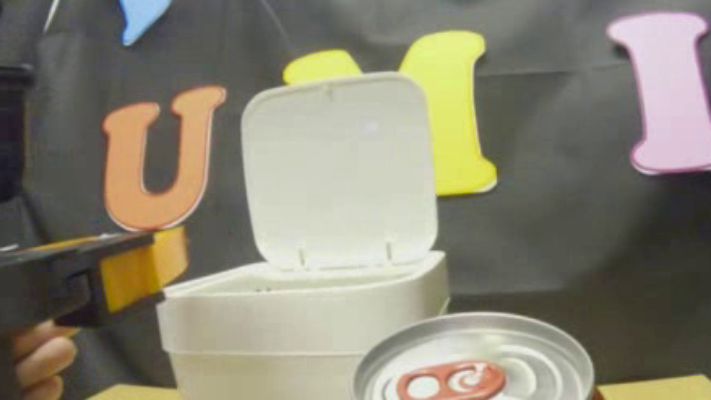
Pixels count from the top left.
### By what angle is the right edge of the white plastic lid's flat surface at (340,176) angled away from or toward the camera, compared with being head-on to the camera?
18 degrees toward the camera.

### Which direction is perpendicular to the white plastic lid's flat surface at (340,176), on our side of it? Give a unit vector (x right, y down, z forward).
[-0.29, 0.05, -0.96]

